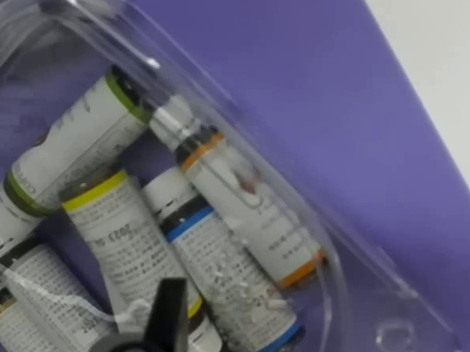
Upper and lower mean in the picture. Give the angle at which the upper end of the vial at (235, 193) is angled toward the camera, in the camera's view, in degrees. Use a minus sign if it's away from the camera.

-5

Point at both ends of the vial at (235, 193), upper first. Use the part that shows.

(161, 106) and (308, 279)

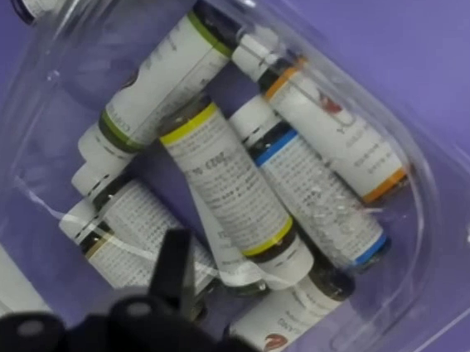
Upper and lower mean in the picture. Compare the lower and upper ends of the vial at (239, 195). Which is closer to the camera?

Upper

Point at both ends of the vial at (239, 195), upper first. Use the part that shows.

(181, 109) and (297, 281)

